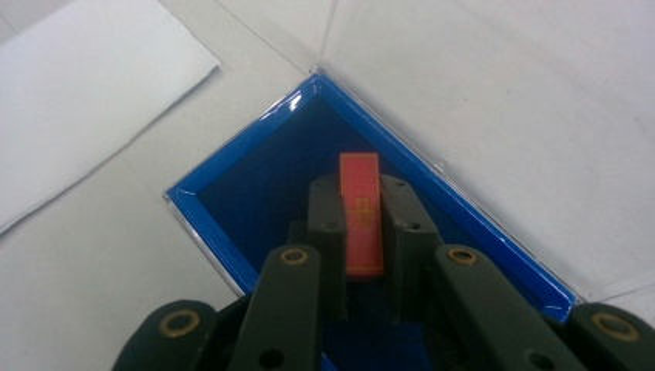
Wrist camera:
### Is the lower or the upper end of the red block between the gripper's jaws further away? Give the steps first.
Ends: upper (356, 152); lower (368, 279)
Axis, lower to upper (right, down, forward): [-0.05, -0.92, 0.38]
Result: Upper.

